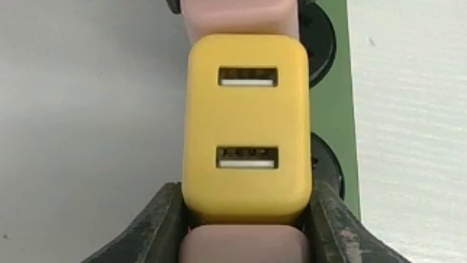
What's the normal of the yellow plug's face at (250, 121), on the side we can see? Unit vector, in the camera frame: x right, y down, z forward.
(-0.04, -0.38, -0.92)
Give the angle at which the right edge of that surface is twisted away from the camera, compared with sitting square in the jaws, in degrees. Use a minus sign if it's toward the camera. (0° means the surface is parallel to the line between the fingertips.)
0
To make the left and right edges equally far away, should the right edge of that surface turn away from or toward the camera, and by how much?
Turn it 1 degree away from the camera
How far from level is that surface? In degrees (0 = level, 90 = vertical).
4 degrees
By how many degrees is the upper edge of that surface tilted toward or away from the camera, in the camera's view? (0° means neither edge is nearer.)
23 degrees away
